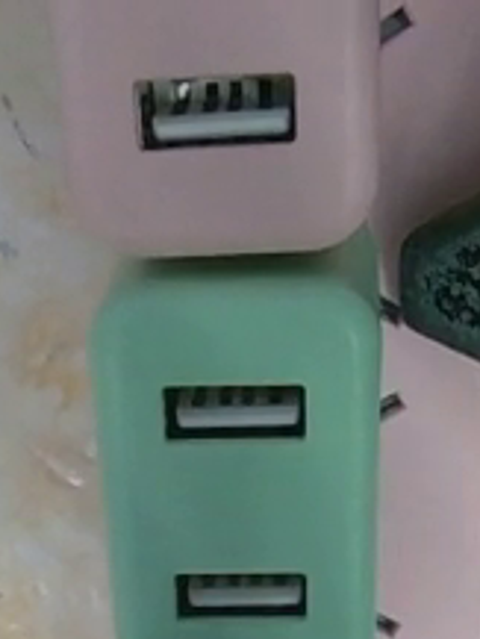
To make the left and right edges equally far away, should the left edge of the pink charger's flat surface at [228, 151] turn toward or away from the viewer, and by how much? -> Turn it 2 degrees toward the viewer.
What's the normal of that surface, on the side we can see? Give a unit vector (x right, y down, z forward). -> (-0.03, 0.23, -0.97)
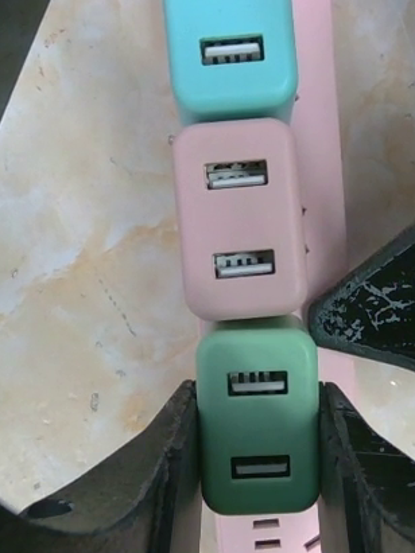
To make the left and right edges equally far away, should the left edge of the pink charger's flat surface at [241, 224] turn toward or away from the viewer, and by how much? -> 0 degrees.
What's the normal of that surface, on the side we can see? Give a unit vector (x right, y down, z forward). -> (-0.06, 0.01, -1.00)
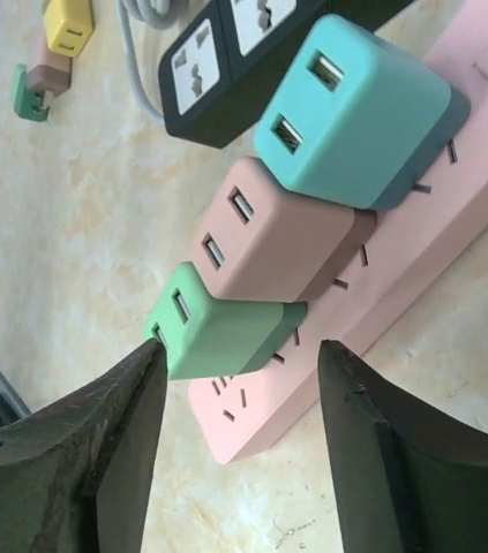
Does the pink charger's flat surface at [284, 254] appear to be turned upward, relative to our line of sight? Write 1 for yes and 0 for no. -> 0
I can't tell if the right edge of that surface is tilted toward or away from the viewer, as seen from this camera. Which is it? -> Away from the viewer.
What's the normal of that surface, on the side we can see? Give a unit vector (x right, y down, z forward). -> (0.41, 0.69, -0.60)
